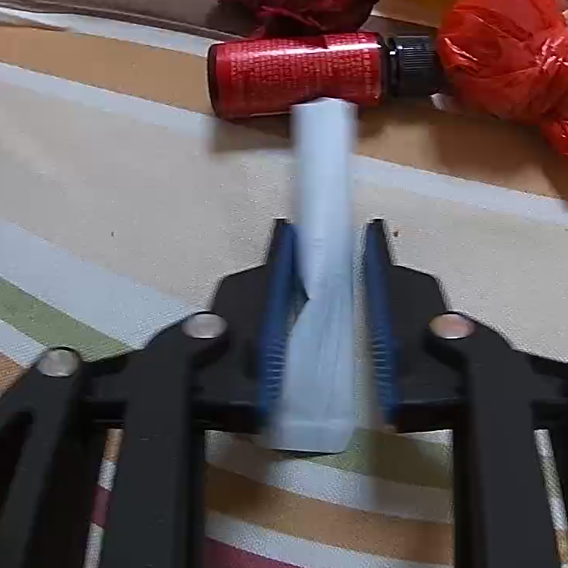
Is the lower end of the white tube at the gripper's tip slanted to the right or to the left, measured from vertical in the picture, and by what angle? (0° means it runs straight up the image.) 0°
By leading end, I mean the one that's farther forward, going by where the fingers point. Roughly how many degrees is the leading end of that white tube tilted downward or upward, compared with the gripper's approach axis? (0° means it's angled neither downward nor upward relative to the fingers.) 43° up
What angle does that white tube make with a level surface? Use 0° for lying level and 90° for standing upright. 5°
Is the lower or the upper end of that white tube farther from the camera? upper
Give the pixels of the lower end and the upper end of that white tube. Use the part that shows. (322, 452) and (325, 99)
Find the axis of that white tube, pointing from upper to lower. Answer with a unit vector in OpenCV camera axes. (-0.04, 0.98, -0.20)
